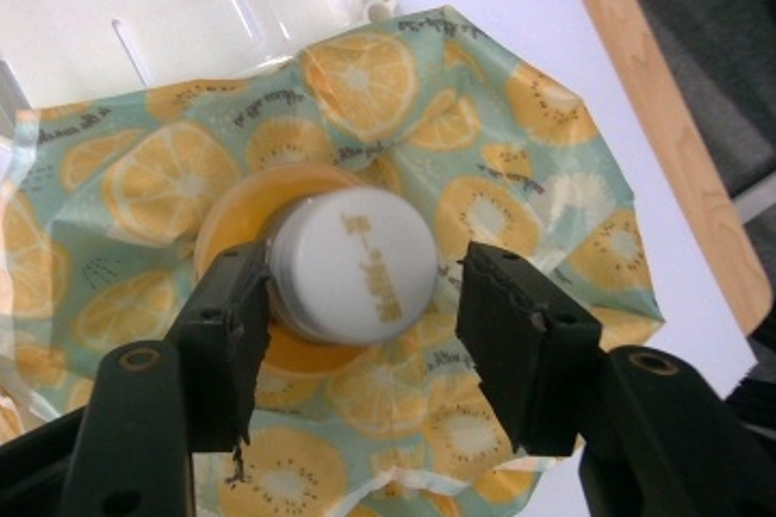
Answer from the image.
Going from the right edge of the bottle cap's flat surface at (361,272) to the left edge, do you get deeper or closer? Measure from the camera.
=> closer
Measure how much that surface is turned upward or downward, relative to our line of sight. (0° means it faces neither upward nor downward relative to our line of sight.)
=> 0 degrees
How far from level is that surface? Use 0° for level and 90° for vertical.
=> 5 degrees
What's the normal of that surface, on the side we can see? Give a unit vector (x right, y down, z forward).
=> [0.32, -0.02, -0.95]
